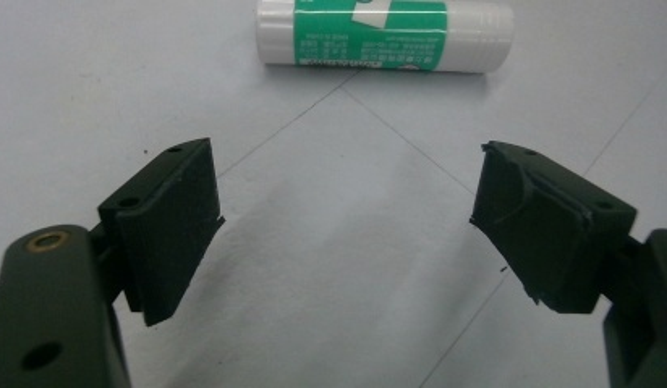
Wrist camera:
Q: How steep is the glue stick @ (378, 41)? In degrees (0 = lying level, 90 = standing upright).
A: 2 degrees.
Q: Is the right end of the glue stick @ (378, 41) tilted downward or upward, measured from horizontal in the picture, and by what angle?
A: Down by 2 degrees.
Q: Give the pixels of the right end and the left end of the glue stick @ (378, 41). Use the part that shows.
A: (511, 45) and (256, 38)
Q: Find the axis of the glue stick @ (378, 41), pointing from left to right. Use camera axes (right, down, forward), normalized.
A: (1.00, 0.03, 0.01)
